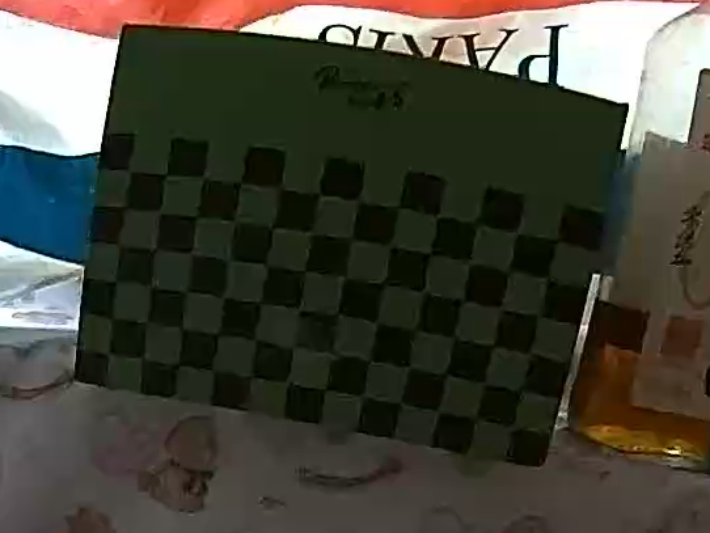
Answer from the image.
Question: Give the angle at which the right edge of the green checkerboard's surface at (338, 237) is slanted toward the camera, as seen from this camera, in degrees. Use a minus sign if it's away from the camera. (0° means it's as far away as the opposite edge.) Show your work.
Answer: Normal (right, down, forward): (-0.07, 0.09, -0.99)
Result: 5

